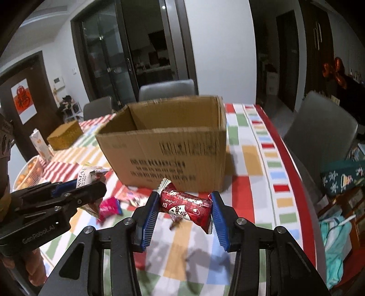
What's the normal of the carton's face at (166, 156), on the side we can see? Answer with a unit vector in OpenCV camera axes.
[-0.19, 0.63, -0.75]
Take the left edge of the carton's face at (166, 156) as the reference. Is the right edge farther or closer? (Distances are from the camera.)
closer
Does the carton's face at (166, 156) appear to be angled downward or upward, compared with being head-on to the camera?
down
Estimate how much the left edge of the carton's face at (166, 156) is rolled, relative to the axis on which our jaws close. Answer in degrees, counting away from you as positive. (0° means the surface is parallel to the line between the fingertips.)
11
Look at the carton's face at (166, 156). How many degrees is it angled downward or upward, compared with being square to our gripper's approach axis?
down by 29°
